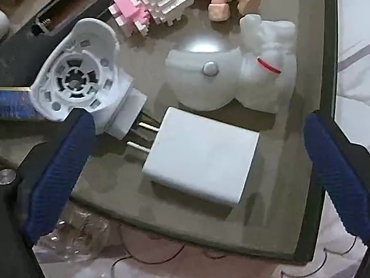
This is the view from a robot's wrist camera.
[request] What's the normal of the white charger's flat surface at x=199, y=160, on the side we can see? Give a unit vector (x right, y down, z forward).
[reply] x=-0.07, y=-0.28, z=-0.96
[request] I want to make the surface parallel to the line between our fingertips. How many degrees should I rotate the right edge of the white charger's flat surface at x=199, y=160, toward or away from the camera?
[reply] Turn it away from the camera by 2 deg
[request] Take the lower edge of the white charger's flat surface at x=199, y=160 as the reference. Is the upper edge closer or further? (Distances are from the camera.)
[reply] Further
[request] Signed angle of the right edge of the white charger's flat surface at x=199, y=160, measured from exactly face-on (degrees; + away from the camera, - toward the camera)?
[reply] -1
